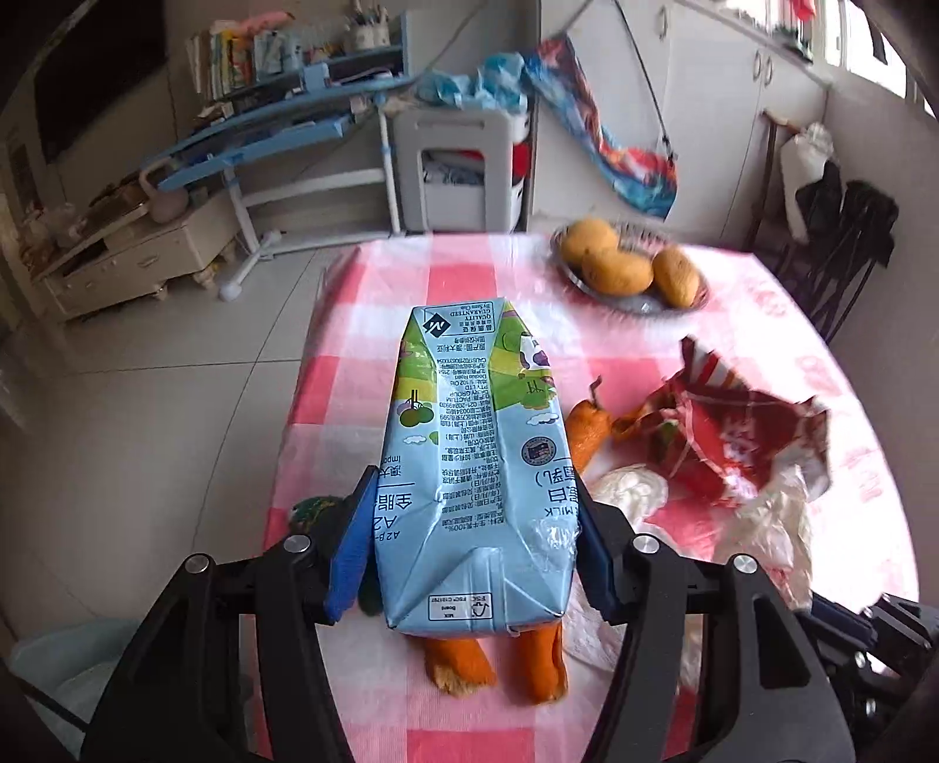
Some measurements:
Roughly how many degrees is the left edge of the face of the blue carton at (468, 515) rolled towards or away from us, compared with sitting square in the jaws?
Away from us by 10°.
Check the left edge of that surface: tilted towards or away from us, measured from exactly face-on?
Away from us.
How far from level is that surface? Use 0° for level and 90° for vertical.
14°.
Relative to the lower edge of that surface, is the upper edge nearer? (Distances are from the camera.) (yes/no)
No.
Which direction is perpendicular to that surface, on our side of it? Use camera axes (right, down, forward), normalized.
[-0.16, -0.74, -0.66]
